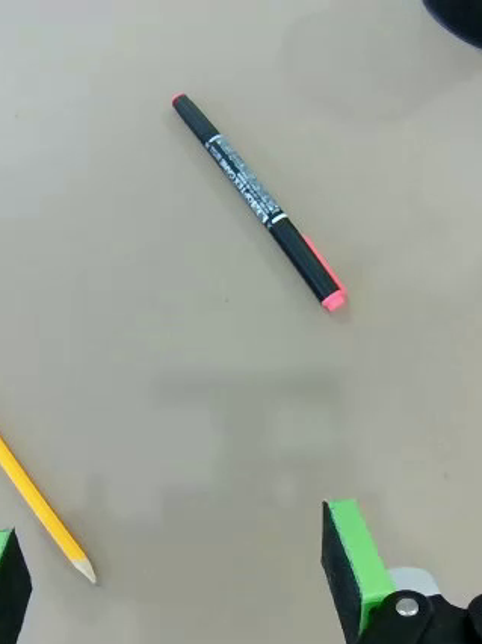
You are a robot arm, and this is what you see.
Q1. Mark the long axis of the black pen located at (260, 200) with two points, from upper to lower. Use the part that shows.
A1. (174, 98) and (340, 306)

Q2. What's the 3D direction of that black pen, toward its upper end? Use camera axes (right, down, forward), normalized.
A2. x=-0.56, y=-0.81, z=0.17

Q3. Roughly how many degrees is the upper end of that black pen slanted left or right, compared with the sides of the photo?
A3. left by 39°

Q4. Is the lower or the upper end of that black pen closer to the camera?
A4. lower

